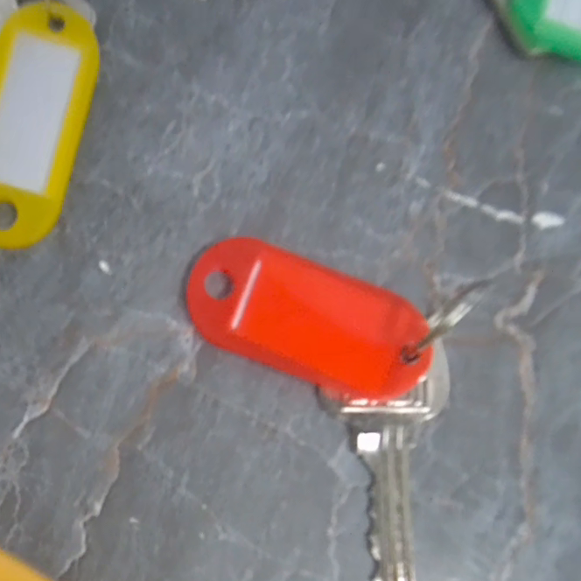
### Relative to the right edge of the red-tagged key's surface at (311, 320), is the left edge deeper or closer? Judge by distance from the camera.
closer

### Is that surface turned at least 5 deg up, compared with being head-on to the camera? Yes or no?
yes

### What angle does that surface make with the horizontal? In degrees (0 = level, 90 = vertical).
4 deg

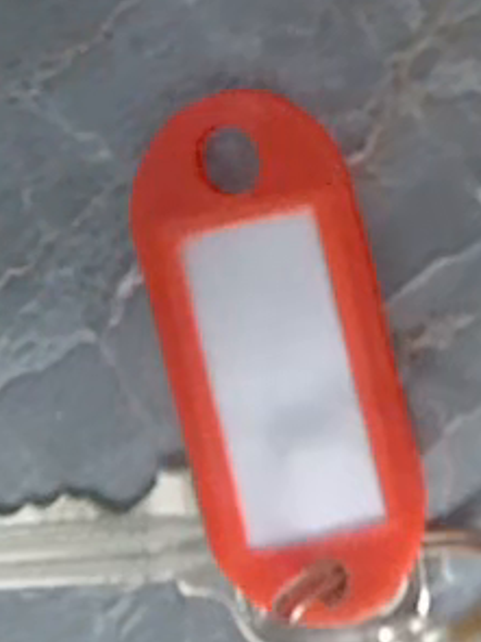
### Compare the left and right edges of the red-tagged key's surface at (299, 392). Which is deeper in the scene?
the left edge

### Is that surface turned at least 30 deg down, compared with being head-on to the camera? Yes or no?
no

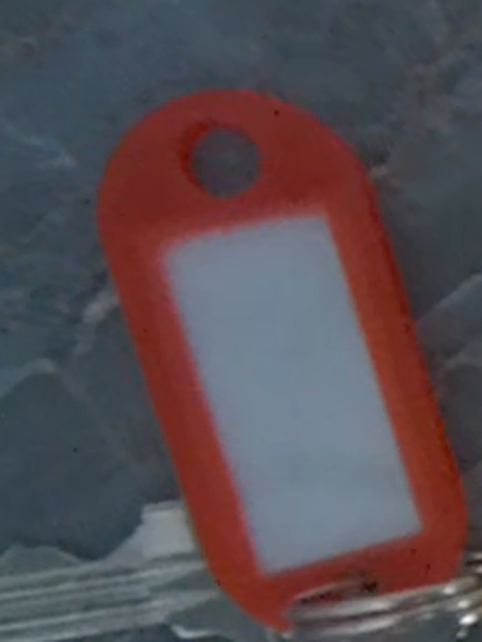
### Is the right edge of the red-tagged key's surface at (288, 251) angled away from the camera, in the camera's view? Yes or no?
no

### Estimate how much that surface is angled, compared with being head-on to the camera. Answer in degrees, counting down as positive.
-6

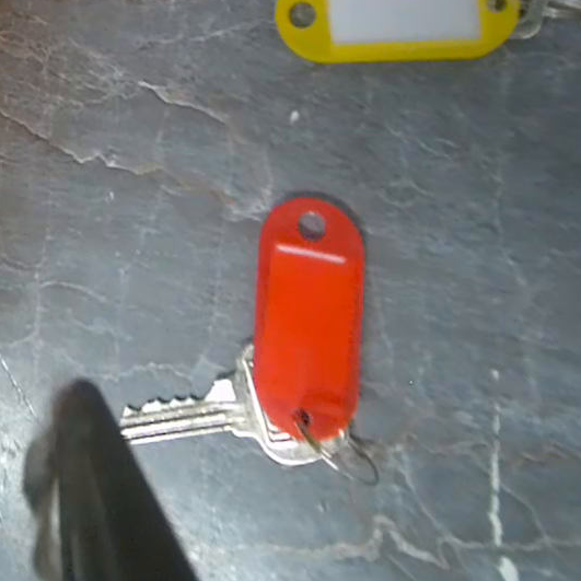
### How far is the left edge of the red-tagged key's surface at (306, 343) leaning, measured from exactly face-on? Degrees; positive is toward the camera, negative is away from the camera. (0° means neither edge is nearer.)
-2

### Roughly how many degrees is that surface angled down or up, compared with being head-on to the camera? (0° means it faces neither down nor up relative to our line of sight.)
down by 13 deg

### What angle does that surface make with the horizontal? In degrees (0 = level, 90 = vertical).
1 deg

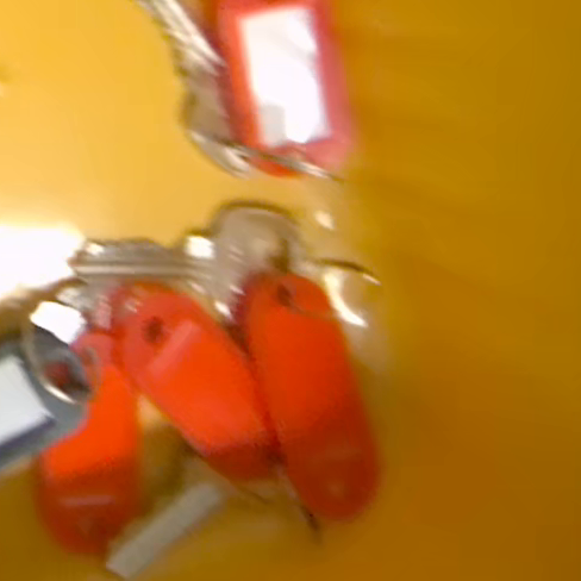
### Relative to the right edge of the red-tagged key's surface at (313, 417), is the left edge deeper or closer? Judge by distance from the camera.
closer

